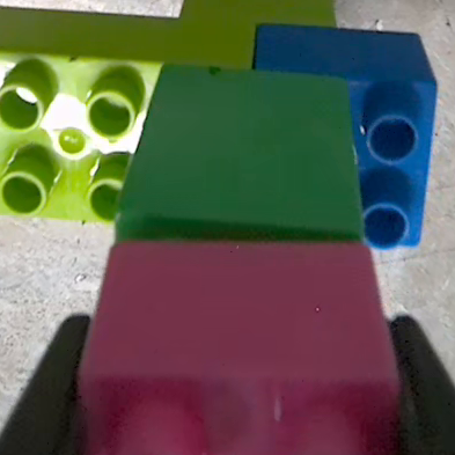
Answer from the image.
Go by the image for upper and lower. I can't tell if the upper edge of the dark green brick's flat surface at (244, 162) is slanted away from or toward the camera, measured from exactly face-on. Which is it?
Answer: Away from the camera
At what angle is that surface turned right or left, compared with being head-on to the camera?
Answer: Right by 5 degrees
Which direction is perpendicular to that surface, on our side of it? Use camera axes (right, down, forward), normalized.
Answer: (0.04, -0.81, -0.58)
